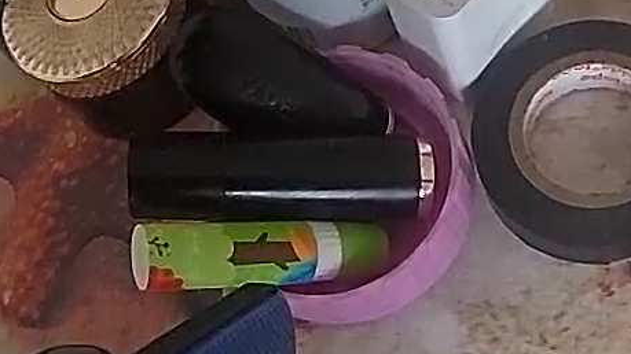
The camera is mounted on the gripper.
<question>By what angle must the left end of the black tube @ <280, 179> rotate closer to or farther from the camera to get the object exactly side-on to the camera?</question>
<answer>Turn it farther from the camera by 4°.</answer>
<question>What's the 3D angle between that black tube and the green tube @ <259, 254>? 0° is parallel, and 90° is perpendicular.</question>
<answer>19°.</answer>
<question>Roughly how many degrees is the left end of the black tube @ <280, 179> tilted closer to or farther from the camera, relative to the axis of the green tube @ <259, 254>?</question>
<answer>Farther by 19°.</answer>
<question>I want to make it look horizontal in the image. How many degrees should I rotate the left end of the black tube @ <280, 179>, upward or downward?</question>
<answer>0°.</answer>
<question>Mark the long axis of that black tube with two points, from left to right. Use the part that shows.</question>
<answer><128, 178> and <433, 179></answer>
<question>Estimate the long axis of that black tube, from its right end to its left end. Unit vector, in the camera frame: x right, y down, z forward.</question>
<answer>x=-0.99, y=0.01, z=-0.10</answer>
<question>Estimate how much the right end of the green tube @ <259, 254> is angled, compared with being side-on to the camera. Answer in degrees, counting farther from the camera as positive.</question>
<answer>22</answer>
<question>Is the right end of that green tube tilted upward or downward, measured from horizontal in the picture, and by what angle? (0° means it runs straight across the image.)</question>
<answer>Up by 2°.</answer>
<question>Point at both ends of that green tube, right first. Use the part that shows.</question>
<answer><388, 248> and <131, 259></answer>
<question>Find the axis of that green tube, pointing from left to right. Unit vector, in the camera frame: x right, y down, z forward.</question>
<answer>x=0.91, y=-0.01, z=0.42</answer>
